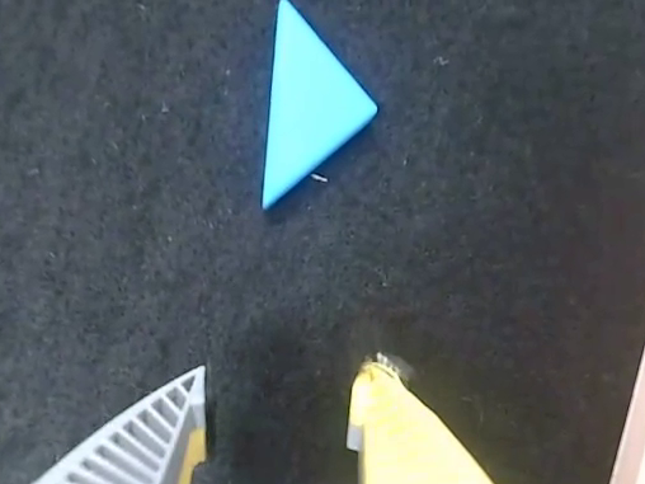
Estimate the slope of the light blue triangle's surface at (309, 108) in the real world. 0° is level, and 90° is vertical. 4 degrees
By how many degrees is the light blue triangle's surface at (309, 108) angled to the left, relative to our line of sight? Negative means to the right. -5
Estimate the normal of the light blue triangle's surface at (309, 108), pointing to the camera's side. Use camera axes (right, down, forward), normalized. x=0.11, y=-0.03, z=-0.99
